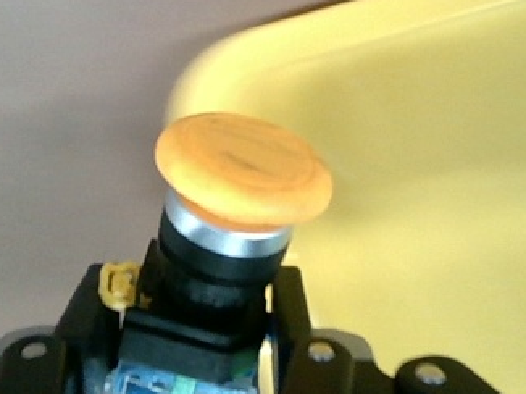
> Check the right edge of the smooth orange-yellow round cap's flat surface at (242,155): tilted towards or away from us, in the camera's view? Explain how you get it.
Normal (right, down, forward): (0.23, -0.71, -0.66)
Result: away from us
